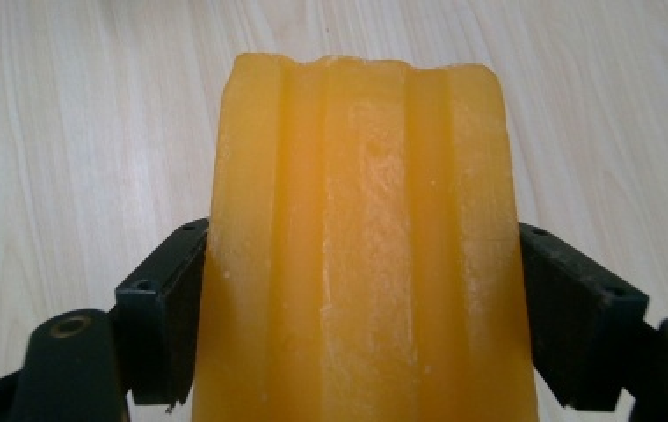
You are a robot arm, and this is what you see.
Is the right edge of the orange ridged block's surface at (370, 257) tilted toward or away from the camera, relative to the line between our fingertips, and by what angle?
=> 1° toward the camera
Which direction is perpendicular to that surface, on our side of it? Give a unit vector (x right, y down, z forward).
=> (0.03, -0.20, -0.98)
